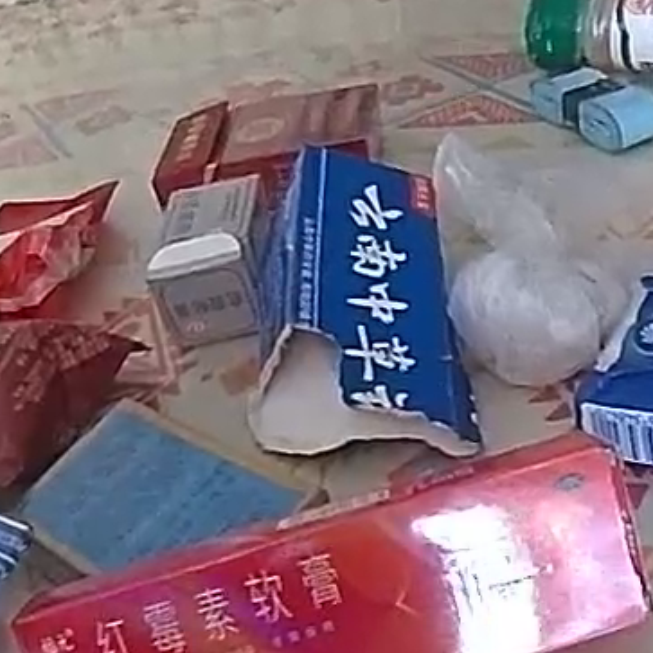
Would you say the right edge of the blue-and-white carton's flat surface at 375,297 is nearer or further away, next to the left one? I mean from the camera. further away
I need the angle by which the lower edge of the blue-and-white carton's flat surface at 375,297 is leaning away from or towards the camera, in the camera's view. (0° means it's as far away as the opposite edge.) 41° towards the camera
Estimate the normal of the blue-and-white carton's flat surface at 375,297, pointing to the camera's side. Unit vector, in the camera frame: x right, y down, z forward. [0.09, -0.64, -0.76]
